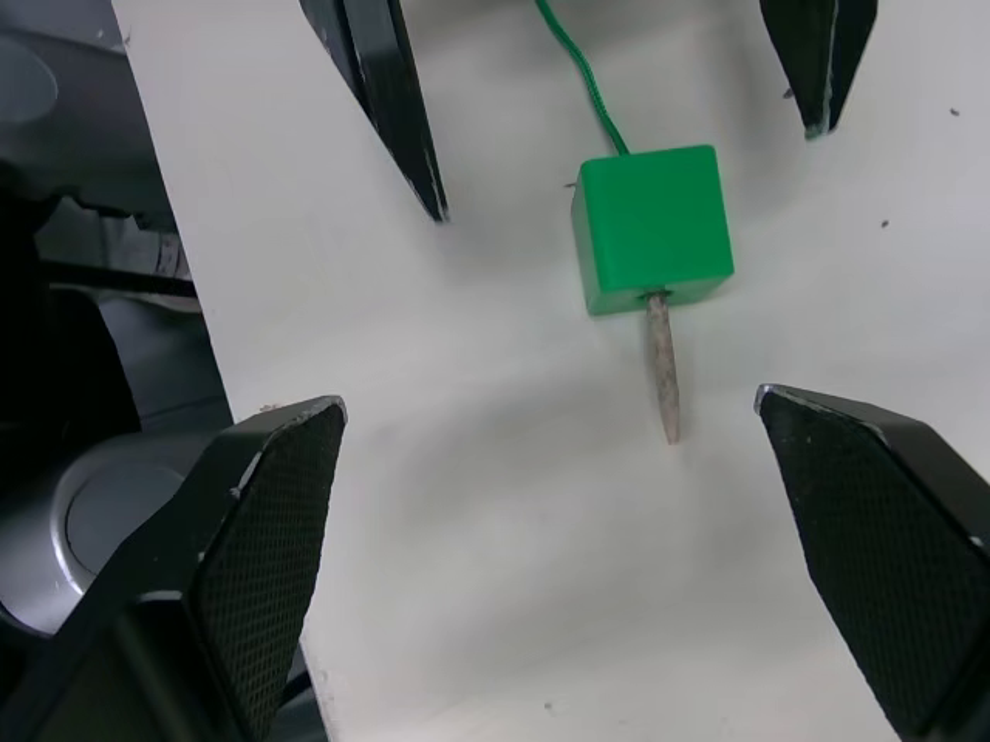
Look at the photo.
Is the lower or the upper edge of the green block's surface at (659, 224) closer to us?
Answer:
lower
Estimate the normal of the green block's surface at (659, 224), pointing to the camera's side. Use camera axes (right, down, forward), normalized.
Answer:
(-0.06, -0.10, -0.99)
